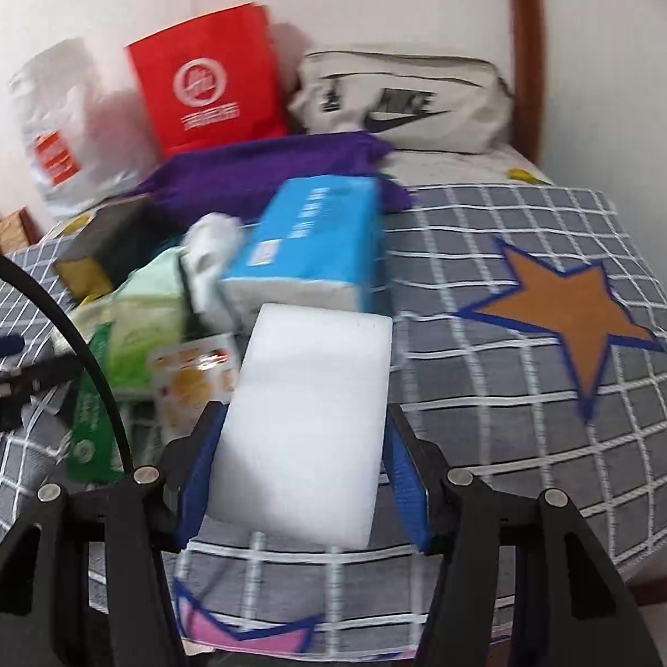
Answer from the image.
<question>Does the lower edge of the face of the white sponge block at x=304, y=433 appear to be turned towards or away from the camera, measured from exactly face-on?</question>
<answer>Towards the camera</answer>
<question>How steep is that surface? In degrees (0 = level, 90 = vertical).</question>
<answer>11 degrees</answer>
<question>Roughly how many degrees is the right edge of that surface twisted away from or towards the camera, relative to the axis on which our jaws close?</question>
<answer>Towards the camera by 2 degrees</answer>
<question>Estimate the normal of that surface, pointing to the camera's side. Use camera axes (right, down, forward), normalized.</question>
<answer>[0.04, -0.54, -0.84]</answer>
